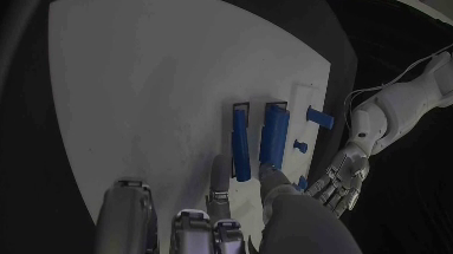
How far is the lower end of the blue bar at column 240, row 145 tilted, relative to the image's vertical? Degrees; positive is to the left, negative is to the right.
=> -4
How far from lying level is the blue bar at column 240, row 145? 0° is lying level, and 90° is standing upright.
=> 11°
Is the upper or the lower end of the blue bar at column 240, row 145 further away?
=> lower
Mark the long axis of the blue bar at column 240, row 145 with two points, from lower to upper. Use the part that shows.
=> column 243, row 181 and column 238, row 109
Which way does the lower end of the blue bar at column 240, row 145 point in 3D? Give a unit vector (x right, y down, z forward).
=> x=0.11, y=0.99, z=0.10
